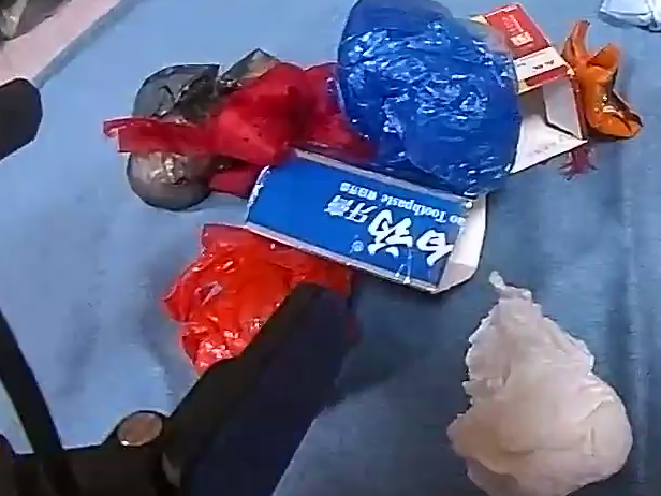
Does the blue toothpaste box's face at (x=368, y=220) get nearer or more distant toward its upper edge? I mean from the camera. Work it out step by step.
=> Normal (right, down, forward): [-0.34, -0.27, -0.90]
Result: more distant
